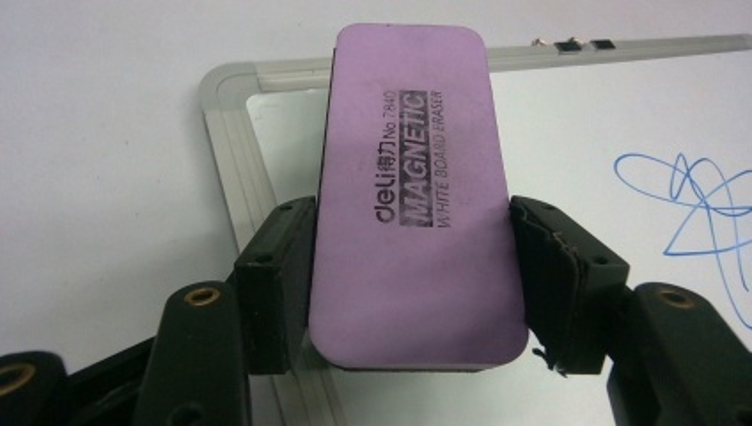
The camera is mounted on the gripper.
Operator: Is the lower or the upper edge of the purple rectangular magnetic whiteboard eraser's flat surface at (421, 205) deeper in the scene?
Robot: Upper
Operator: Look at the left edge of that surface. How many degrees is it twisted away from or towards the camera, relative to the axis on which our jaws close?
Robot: 3 degrees towards
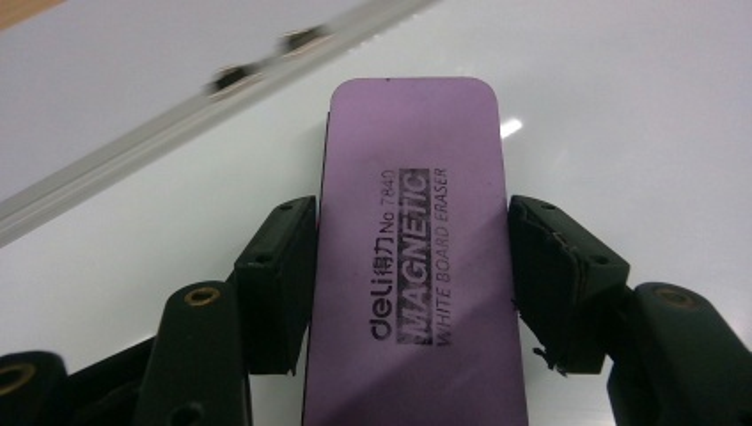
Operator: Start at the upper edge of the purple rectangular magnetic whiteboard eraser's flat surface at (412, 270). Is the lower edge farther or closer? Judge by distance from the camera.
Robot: Closer
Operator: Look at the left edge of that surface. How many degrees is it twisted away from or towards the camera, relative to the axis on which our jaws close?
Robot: 3 degrees away
